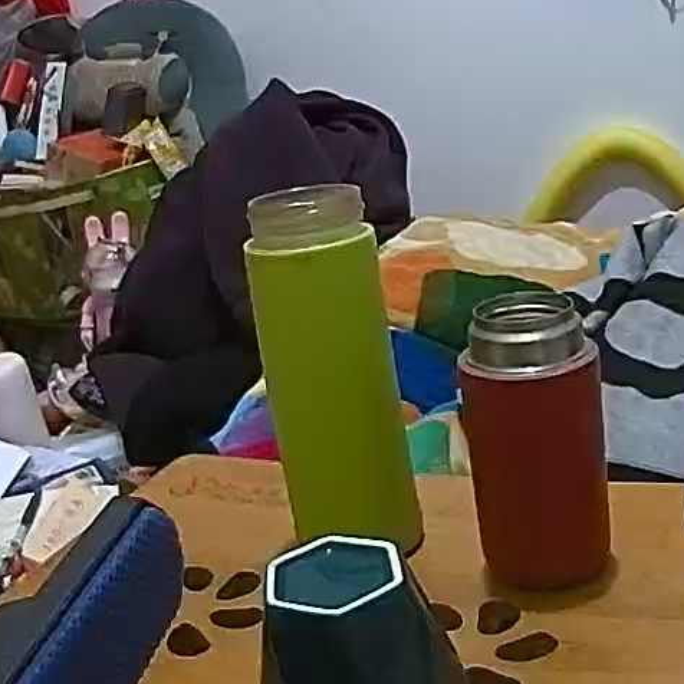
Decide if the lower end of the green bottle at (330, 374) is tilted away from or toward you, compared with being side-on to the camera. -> Away from me.
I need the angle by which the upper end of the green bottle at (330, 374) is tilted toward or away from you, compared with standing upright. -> 1 deg away from me.
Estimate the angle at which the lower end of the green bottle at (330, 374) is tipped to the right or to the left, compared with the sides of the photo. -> 9 deg to the right.
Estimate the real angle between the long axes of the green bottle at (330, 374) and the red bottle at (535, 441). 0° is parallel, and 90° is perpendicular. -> 3 deg.
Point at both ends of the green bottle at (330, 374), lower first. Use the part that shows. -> (364, 559) and (303, 187)
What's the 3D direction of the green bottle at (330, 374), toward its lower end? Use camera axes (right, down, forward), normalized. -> x=0.14, y=0.95, z=0.29
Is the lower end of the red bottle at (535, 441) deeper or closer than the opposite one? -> Deeper.
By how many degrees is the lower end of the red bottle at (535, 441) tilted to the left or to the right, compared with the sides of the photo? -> 7 deg to the right.
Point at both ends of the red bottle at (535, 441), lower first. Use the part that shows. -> (554, 588) and (516, 293)
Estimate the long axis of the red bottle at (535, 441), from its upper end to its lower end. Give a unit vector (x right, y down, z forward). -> x=0.16, y=0.96, z=0.24
